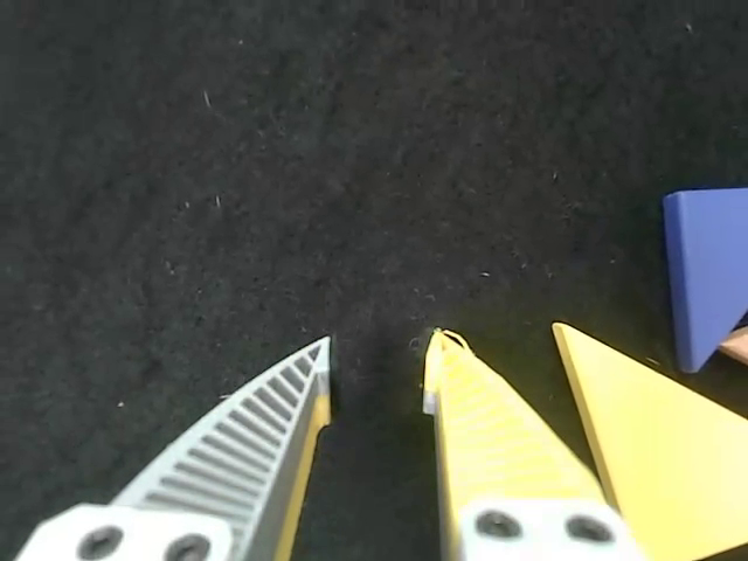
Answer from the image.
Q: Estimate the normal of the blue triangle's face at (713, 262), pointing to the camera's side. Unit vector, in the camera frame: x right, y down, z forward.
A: x=0.04, y=-0.04, z=-1.00
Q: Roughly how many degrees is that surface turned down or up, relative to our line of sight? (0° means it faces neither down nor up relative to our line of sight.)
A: Up by 5°.
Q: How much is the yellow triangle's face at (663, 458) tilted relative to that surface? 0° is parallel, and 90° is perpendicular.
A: 2°.
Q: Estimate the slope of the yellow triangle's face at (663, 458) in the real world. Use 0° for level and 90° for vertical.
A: 2°.
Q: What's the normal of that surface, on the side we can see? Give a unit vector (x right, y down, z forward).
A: x=0.06, y=-0.06, z=-1.00
